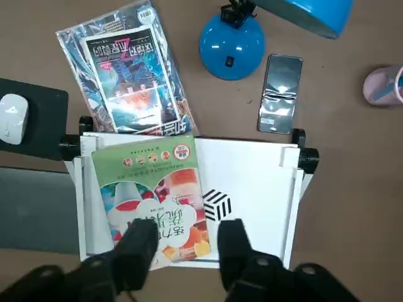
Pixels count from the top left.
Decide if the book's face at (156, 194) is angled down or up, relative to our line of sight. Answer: Down.
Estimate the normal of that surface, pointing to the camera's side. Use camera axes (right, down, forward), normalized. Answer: (0.23, 0.17, -0.96)
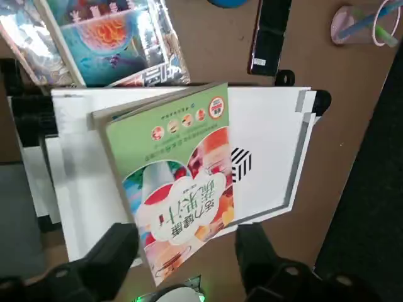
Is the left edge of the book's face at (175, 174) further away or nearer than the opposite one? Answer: Nearer.
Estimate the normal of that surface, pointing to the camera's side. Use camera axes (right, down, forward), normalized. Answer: (0.68, 0.28, -0.68)
